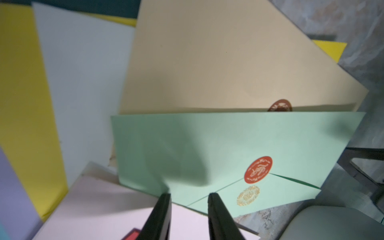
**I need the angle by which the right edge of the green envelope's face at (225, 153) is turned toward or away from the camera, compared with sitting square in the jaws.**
Away from the camera by 16°

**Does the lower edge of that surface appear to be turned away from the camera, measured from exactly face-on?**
Yep

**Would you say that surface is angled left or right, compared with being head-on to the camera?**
Right

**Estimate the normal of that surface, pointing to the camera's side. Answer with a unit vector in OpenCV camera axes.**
(0.28, 0.37, -0.88)

